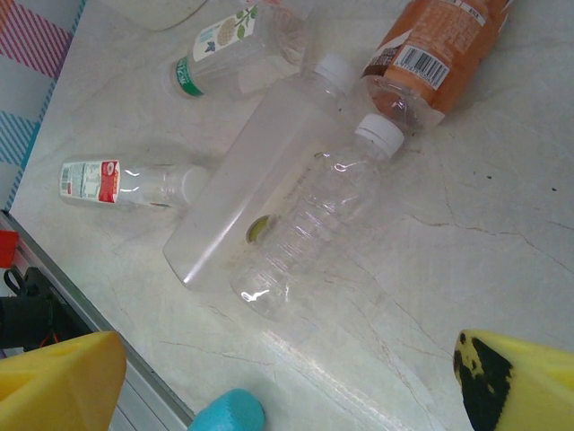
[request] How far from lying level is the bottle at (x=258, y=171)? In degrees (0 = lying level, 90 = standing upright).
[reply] 5 degrees
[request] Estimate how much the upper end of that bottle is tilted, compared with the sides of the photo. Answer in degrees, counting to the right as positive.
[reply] 38
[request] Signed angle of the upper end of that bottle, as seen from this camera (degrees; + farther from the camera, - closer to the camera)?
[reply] -5
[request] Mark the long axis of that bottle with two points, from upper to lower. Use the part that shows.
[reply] (x=343, y=60) and (x=176, y=278)
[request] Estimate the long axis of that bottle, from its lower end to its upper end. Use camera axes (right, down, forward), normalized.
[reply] (0.62, -0.77, -0.13)
